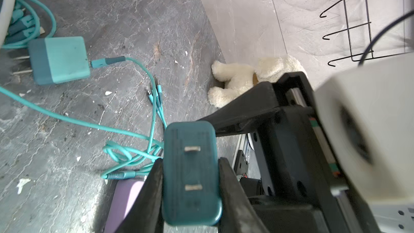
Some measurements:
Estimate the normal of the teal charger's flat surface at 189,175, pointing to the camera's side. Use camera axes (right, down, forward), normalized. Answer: (0.11, -0.24, -0.97)
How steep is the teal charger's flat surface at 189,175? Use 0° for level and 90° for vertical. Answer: 52°
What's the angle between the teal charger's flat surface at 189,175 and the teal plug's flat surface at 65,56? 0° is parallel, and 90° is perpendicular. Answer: 40°
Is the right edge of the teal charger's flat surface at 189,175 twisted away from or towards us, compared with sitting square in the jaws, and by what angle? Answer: 1° away
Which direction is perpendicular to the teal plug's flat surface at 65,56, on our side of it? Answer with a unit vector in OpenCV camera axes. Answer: (0.70, -0.01, -0.72)
